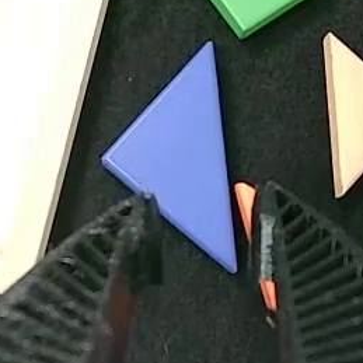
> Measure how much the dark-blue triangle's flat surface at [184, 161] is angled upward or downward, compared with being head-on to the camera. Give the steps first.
Normal (right, down, forward): (0.04, -0.17, -0.98)
Result: upward by 12 degrees
